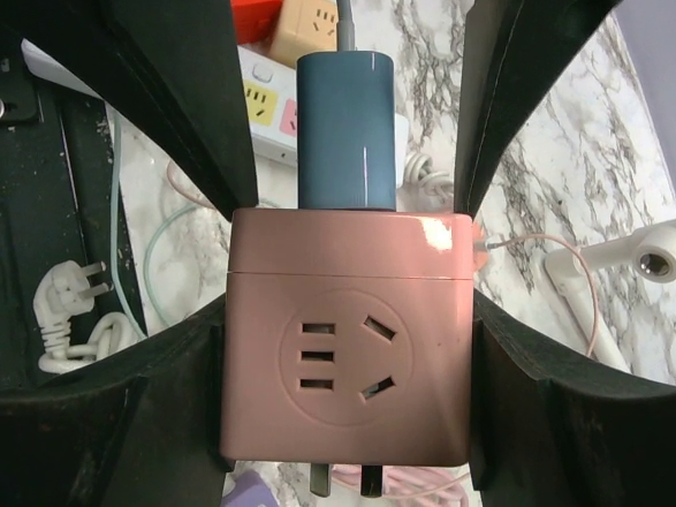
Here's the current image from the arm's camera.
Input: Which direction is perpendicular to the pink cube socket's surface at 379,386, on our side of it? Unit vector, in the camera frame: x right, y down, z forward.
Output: x=-0.09, y=-0.07, z=-0.99
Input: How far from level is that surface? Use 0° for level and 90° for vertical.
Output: 27°.
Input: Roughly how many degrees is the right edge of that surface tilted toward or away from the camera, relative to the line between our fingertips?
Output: 1° toward the camera.
